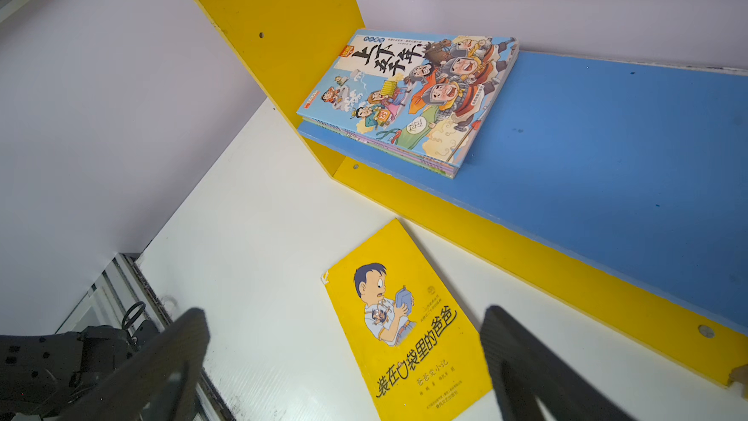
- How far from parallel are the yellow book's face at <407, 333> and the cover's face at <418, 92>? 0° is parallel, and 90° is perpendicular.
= 2 degrees
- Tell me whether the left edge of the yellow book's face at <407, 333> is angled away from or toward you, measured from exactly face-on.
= Away
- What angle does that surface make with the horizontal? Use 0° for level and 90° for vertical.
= 2 degrees
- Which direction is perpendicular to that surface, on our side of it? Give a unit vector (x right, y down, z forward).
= [-0.29, -0.39, -0.88]
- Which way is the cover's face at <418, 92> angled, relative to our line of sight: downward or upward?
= Up
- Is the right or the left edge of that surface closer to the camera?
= Right
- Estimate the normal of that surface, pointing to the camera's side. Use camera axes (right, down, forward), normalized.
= [-0.27, -0.41, -0.87]
